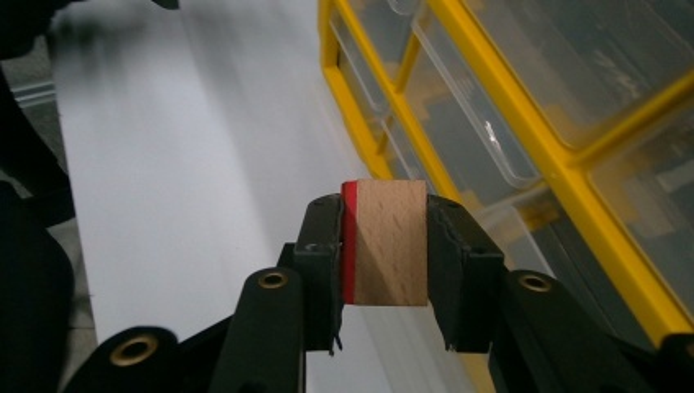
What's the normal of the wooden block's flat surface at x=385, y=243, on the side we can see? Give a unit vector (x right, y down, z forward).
x=-0.05, y=-0.22, z=-0.97
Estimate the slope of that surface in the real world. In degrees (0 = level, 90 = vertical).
12 deg.
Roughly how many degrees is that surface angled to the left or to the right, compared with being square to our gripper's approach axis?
To the left by 4 deg.
